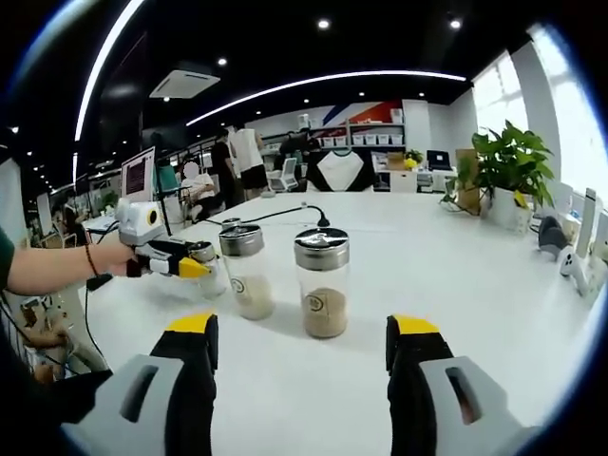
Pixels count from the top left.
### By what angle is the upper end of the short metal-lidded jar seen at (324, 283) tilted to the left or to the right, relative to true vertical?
0°

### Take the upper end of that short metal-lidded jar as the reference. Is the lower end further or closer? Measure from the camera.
Further

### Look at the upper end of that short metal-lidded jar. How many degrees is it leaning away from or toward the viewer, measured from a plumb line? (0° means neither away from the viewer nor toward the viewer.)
Away by 2°

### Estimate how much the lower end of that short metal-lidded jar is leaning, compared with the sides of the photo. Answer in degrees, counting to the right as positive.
2

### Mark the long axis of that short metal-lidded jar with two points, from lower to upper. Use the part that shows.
(326, 337) and (321, 228)

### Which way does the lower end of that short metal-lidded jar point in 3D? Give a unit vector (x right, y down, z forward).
[0.08, 0.95, 0.29]

